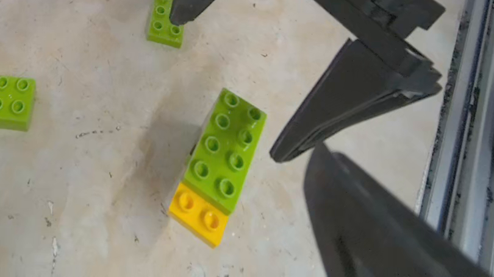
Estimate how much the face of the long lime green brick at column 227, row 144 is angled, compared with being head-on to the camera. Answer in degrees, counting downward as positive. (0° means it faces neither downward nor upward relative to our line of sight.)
-22
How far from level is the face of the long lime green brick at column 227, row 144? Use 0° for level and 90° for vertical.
7 deg
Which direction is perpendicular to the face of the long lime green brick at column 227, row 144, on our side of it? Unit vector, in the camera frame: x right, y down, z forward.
(0.23, -0.37, -0.90)
